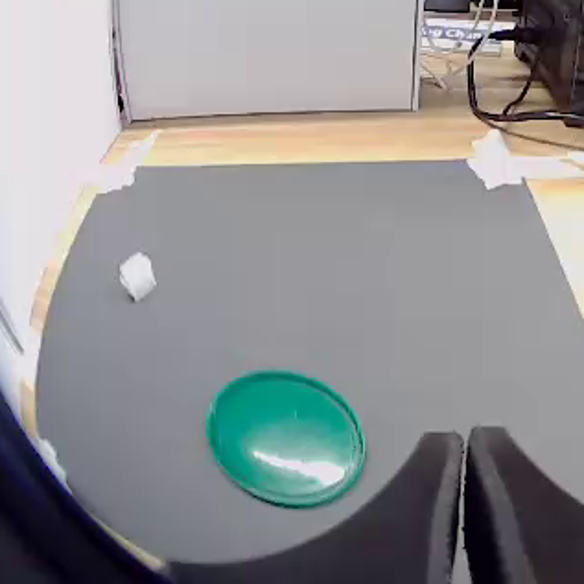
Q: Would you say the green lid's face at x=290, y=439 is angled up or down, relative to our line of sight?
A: up
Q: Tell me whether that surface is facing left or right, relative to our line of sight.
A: left
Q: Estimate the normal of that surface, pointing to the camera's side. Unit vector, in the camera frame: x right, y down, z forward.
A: (-0.15, -0.69, -0.71)
